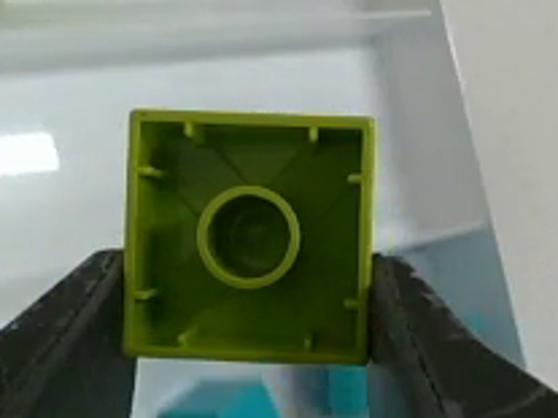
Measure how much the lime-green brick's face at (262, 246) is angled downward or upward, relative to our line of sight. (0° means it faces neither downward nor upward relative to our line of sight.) 1° up
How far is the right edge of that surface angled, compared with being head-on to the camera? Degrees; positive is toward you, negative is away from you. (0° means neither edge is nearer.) 7
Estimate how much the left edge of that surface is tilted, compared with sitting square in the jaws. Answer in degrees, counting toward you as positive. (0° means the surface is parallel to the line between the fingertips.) -5
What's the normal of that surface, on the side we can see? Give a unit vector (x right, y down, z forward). x=-0.11, y=-0.05, z=-0.99
